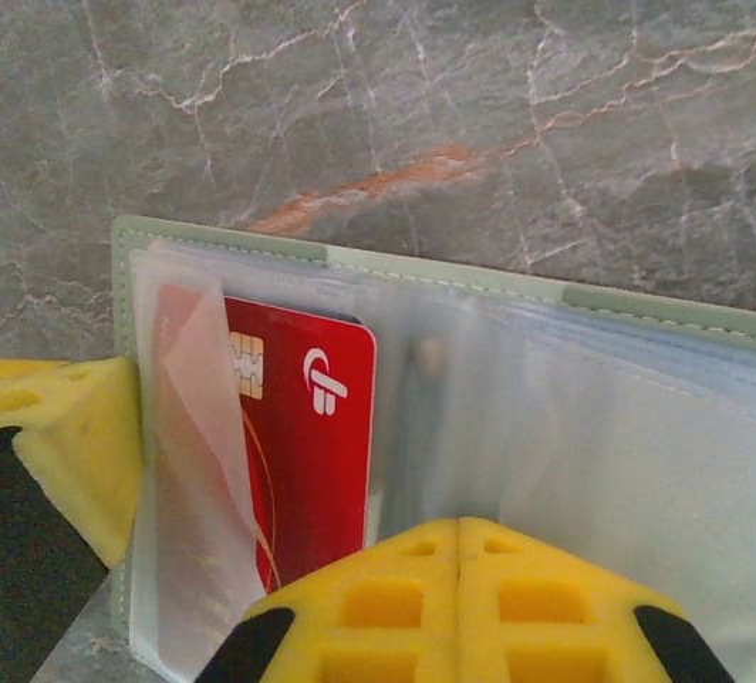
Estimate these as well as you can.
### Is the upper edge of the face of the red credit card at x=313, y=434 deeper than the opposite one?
nope

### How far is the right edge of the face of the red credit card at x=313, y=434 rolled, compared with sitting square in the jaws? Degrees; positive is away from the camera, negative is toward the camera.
-28

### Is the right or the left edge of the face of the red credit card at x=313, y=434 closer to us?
the right edge

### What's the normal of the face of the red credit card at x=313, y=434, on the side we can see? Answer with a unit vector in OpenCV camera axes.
(-0.59, 0.15, -0.79)

